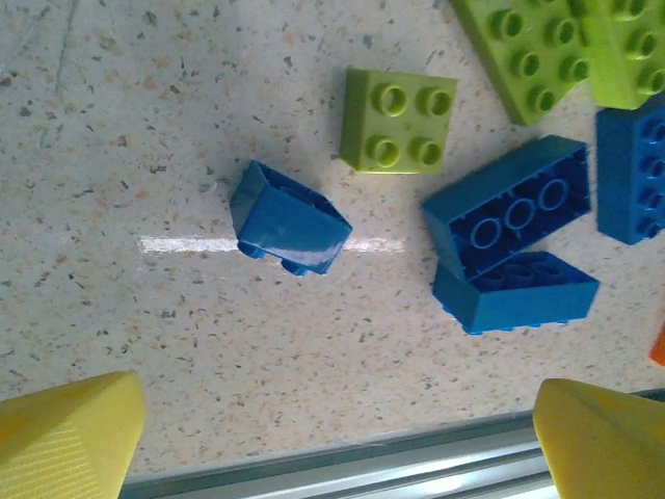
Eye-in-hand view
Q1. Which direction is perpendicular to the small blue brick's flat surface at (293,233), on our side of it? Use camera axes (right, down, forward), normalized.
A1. (0.29, 0.43, -0.85)

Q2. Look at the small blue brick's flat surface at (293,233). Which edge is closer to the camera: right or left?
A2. The left edge

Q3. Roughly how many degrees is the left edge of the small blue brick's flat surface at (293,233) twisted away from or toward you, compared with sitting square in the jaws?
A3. Toward me by 18 deg

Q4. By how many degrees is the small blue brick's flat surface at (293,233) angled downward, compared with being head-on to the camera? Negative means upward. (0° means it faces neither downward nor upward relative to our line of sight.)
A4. 24

